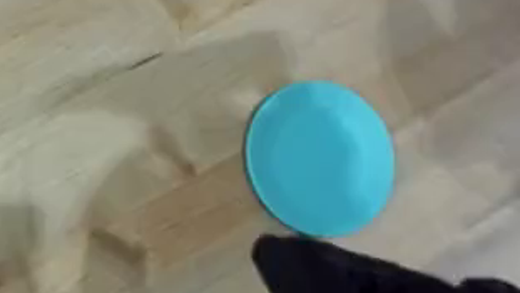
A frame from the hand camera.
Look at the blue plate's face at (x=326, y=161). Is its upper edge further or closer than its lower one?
further

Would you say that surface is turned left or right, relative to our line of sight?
right

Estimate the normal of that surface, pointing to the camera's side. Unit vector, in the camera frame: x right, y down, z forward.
[0.50, -0.21, -0.84]

